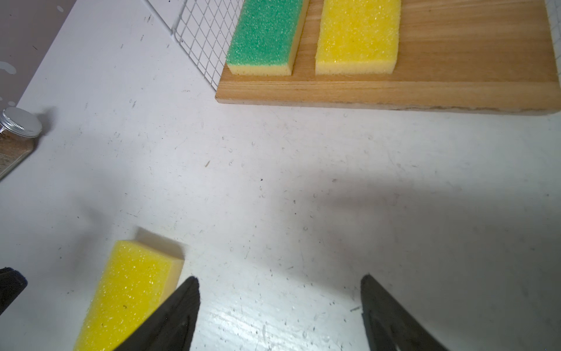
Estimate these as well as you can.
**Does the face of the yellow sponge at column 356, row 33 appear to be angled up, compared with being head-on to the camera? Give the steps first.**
Normal (right, down, forward): x=-0.24, y=-0.25, z=-0.94
Result: yes

